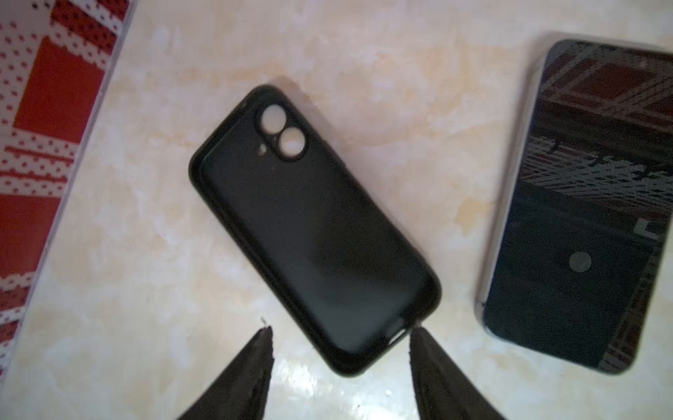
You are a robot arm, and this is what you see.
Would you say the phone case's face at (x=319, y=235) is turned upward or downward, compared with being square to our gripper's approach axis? Up
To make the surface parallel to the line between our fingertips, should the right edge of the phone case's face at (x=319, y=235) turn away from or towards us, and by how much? Turn it away from us by 5°
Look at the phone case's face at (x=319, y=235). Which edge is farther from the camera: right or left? Left
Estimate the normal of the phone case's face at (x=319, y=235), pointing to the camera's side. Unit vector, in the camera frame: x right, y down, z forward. x=-0.09, y=-0.03, z=-1.00
